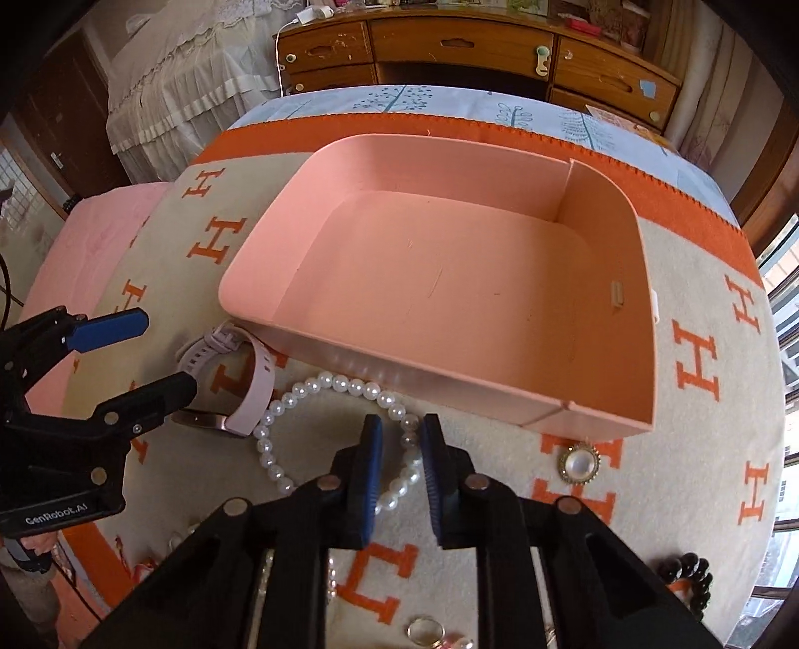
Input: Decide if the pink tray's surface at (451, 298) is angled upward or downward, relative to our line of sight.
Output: upward
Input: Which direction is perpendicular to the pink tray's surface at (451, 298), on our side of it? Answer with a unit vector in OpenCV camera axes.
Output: [-0.12, -0.42, -0.90]
